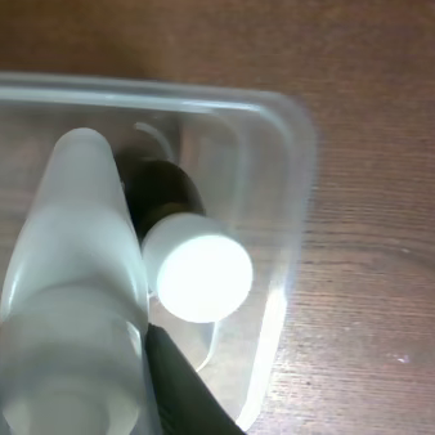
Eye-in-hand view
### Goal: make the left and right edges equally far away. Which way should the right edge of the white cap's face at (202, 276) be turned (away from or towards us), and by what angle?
Turn it 19° towards us

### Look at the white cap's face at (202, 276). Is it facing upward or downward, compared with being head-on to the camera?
Down

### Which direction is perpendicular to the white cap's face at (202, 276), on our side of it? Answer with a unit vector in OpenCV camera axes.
(0.34, 0.29, -0.90)

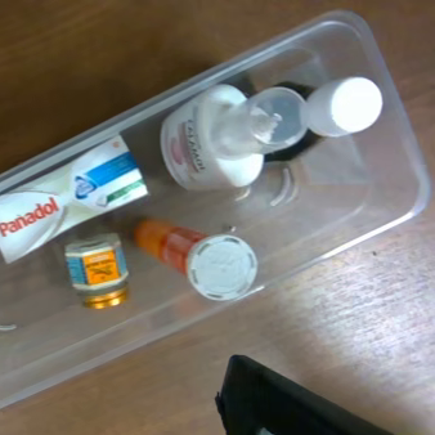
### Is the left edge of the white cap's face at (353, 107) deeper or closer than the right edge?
Closer

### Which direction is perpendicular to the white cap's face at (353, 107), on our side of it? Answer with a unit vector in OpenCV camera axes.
(0.41, 0.09, -0.91)

